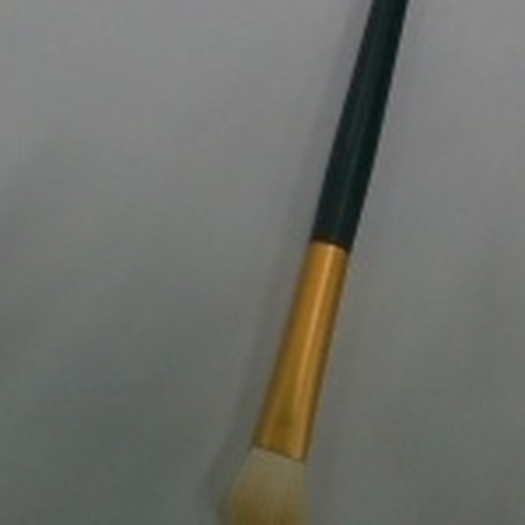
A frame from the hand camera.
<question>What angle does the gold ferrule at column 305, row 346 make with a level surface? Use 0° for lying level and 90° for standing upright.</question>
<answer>0°.</answer>
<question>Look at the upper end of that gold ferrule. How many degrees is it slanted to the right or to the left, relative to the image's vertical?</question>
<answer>14° to the right.</answer>
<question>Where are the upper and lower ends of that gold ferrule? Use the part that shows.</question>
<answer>column 331, row 244 and column 278, row 453</answer>
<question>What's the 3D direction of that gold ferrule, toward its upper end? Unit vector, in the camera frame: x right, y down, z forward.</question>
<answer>x=0.28, y=-0.94, z=0.21</answer>
